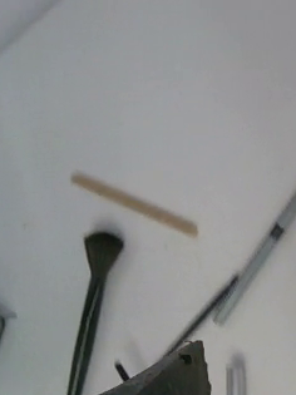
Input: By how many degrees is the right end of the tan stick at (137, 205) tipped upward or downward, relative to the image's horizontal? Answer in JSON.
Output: {"direction": "down", "degrees": 24}
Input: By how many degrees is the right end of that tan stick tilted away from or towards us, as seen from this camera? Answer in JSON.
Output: {"direction": "towards", "degrees": 47}
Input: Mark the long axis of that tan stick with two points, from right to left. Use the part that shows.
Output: (198, 232) and (72, 176)
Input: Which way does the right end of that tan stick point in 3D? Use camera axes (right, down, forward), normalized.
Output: [0.64, 0.28, -0.71]
